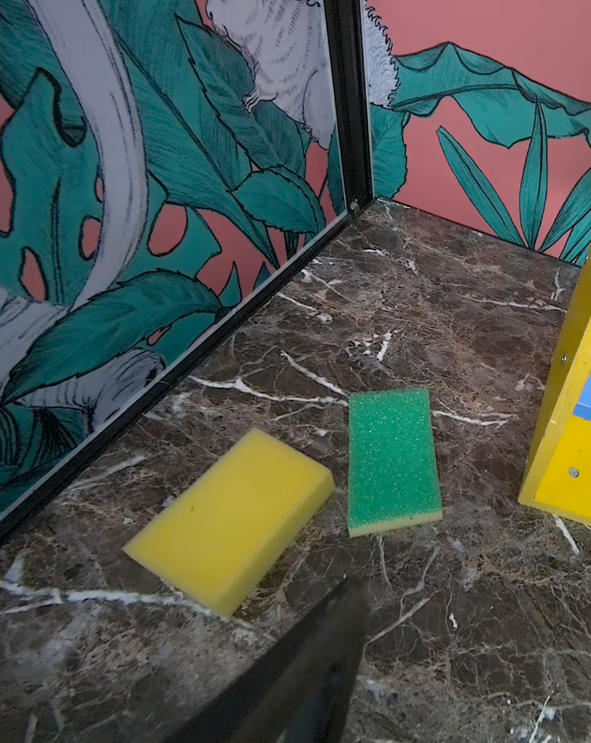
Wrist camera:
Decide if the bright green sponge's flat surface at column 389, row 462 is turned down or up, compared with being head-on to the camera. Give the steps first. Normal (right, down, forward): x=-0.16, y=-0.63, z=-0.76
Result: up
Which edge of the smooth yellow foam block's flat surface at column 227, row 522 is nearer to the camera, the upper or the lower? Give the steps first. Normal (right, down, forward): x=-0.16, y=-0.64, z=-0.75
Result: lower
